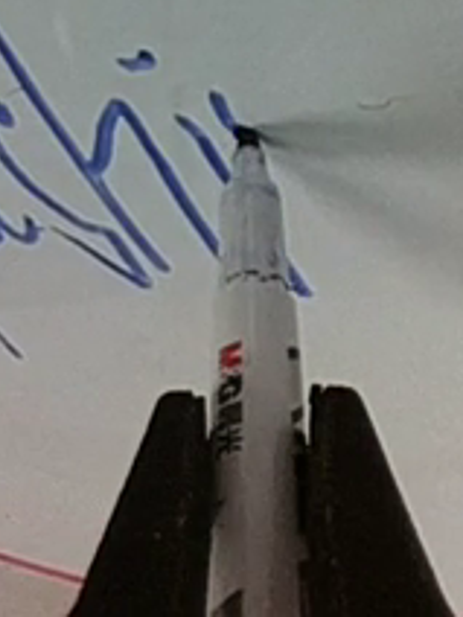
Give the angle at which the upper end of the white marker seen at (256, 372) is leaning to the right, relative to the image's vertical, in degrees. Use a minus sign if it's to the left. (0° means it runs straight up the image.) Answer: 0
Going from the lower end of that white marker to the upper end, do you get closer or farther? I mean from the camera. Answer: Farther
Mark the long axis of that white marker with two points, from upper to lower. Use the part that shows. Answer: (257, 129) and (256, 616)
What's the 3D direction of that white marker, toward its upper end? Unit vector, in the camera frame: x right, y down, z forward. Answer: (0.02, -0.53, 0.85)
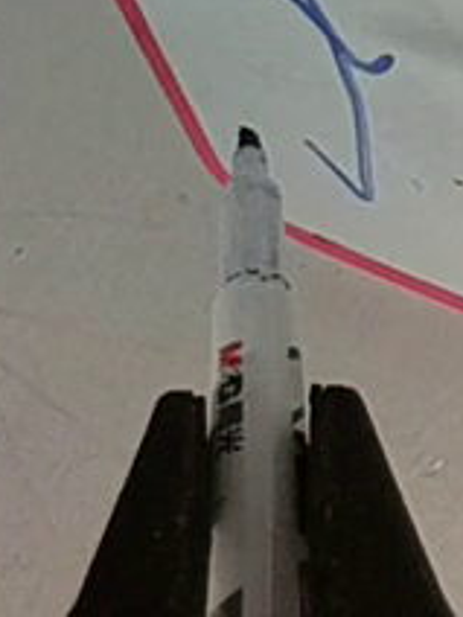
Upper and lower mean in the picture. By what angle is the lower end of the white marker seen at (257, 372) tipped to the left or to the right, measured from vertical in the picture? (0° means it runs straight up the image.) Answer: Left by 1°
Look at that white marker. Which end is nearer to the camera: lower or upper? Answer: Lower
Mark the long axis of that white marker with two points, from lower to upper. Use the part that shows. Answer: (253, 616) and (261, 129)
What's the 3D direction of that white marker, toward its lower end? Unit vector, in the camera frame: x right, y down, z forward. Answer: (-0.03, 0.62, -0.78)
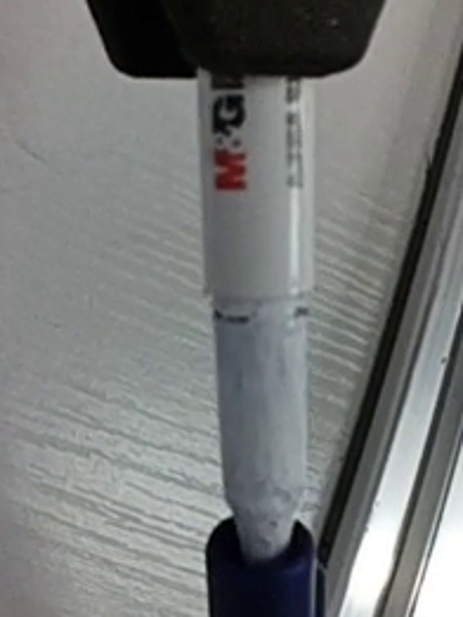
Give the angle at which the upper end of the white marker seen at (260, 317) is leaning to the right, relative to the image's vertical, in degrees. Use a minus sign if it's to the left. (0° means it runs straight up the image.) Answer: -2
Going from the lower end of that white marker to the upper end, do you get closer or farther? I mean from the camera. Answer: Closer
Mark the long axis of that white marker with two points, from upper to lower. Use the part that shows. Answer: (252, 73) and (270, 561)
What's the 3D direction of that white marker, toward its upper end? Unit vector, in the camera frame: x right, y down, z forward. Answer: (-0.04, -0.96, -0.27)
